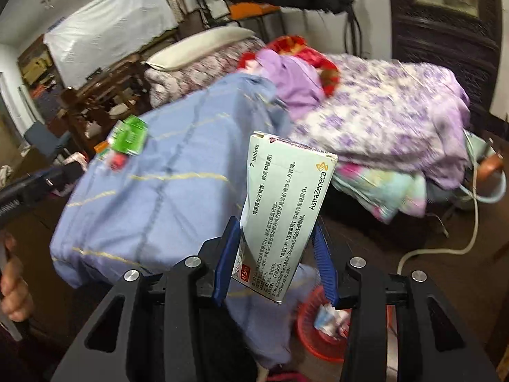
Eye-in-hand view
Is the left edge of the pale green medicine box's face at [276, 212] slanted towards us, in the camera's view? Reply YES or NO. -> NO
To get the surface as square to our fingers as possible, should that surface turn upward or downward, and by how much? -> Turn it down by 4 degrees.
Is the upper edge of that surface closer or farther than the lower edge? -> Closer.
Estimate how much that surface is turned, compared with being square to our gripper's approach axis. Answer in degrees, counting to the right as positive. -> -15
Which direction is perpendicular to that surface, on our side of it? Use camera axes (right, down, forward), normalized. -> (-0.35, 0.27, -0.90)
